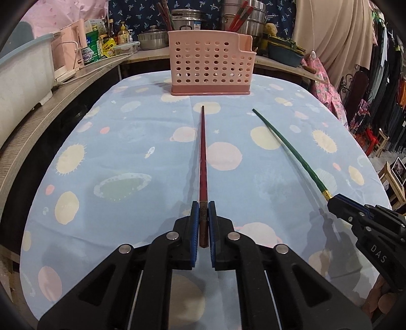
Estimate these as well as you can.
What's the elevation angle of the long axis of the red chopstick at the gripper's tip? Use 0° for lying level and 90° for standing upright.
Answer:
8°.
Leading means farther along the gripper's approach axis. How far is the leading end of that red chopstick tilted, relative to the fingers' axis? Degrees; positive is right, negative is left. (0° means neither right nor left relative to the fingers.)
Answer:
0
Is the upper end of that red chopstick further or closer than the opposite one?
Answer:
Further.
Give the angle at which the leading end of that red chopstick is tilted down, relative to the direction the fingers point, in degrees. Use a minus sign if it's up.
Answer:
-26
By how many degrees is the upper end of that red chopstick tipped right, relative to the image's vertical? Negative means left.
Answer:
-1
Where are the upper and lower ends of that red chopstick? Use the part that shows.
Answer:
column 202, row 106 and column 204, row 247
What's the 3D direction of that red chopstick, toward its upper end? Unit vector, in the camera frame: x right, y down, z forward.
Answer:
x=-0.01, y=-0.66, z=0.75
